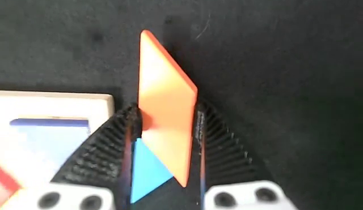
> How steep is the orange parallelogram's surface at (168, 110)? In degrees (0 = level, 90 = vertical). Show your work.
Normal (right, down, forward): x=-0.28, y=0.43, z=-0.86
Up: x=-0.10, y=0.37, z=-0.92
Result: 11°.
